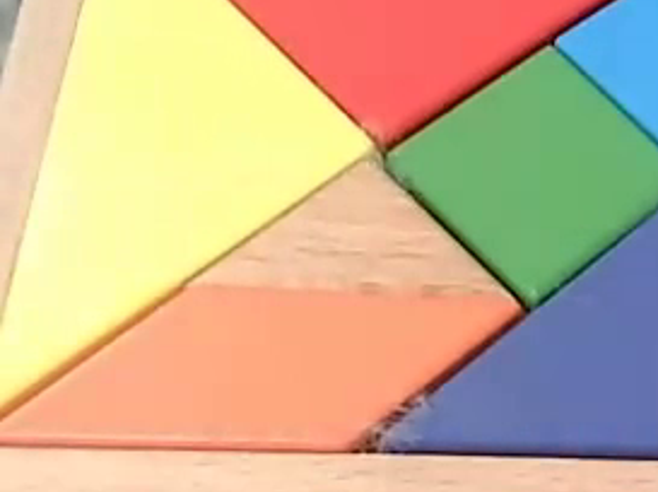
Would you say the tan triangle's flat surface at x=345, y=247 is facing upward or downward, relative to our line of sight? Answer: upward
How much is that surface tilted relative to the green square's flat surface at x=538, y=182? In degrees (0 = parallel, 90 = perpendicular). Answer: 1 degree
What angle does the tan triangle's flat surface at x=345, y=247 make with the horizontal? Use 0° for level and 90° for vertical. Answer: 2 degrees
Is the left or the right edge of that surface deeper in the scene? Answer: the left edge
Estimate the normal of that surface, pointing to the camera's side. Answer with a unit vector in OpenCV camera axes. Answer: [-0.22, -0.49, -0.84]
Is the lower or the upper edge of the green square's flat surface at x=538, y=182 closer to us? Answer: the lower edge
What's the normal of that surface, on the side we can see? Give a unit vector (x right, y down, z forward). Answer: [-0.24, -0.48, -0.84]
